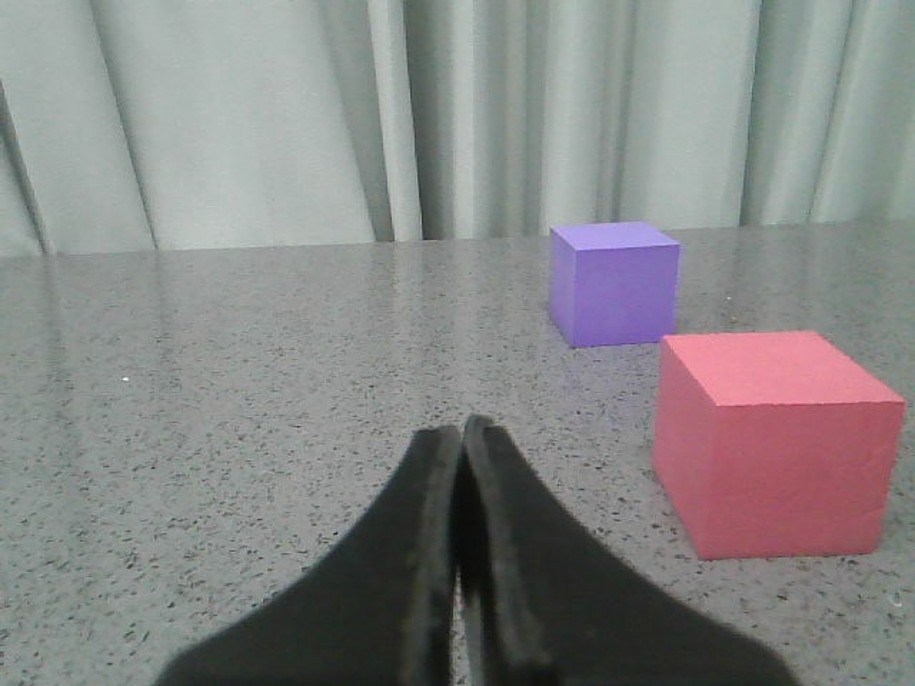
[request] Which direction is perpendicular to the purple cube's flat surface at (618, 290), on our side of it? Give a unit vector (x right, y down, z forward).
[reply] x=0.10, y=0.40, z=-0.91
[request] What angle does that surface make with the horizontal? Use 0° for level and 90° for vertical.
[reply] 89 degrees
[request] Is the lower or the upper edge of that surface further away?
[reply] Lower
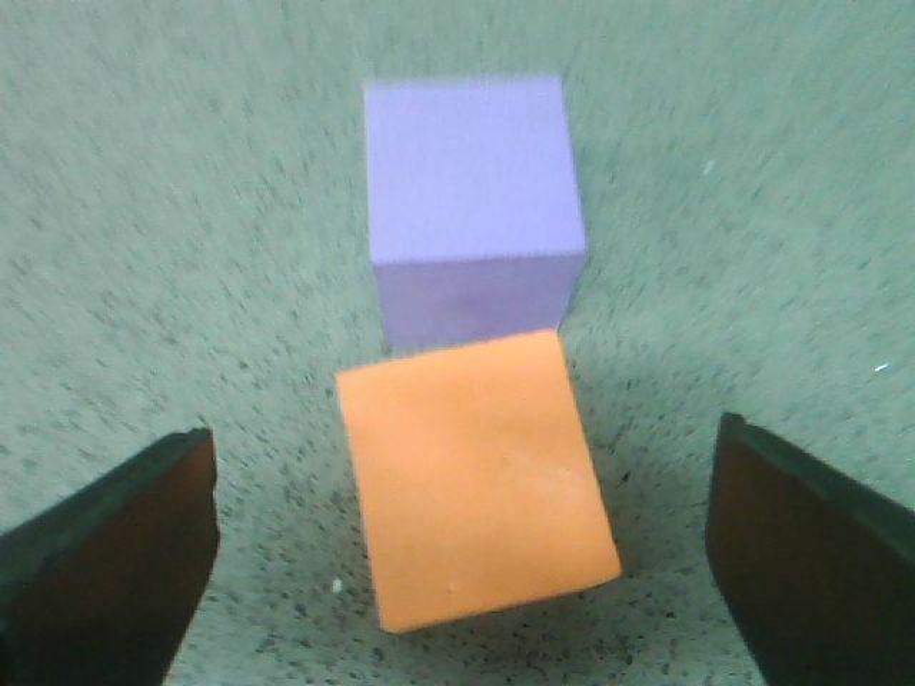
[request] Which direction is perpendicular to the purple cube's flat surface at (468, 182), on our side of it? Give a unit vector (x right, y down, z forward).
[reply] x=0.00, y=-0.36, z=-0.93
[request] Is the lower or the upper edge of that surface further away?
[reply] Upper
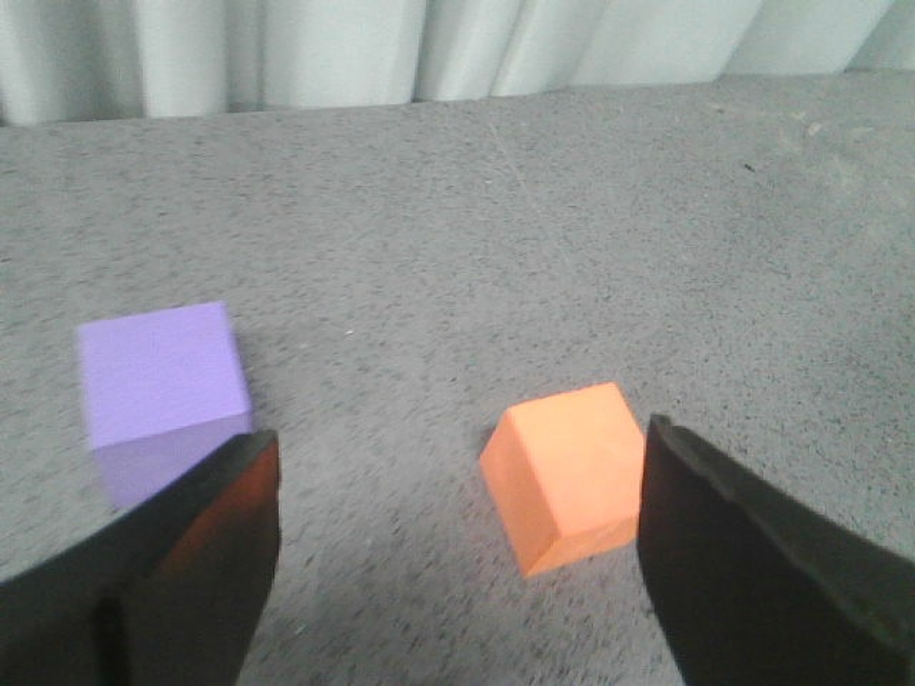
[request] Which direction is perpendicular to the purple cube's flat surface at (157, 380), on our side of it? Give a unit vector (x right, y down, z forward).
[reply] x=0.18, y=-0.57, z=-0.80
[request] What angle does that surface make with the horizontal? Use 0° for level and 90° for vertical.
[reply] 1 degree
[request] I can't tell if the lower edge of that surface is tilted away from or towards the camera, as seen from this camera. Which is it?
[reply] Towards
